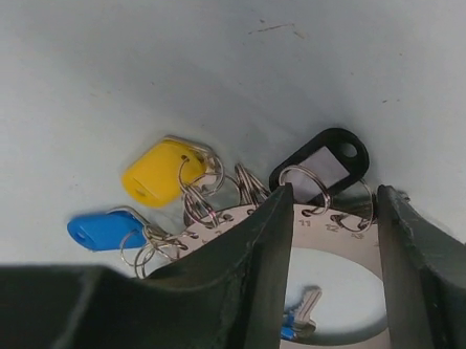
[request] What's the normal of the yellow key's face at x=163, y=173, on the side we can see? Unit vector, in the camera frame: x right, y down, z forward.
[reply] x=-0.37, y=0.62, z=-0.69
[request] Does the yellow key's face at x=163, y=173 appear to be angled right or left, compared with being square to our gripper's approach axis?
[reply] Left
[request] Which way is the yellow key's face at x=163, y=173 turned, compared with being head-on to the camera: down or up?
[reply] Down
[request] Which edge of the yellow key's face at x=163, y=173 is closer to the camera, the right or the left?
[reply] The right edge
